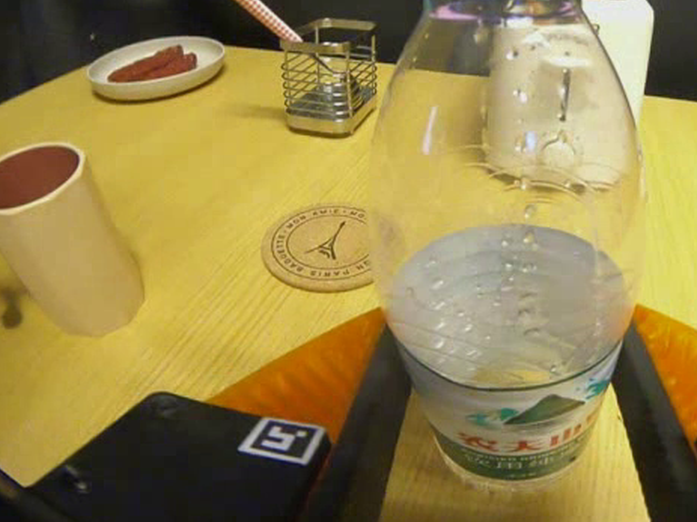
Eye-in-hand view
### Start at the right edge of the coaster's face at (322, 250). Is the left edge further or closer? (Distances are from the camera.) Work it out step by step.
Normal (right, down, forward): (-0.11, -0.74, -0.67)
Result: Further

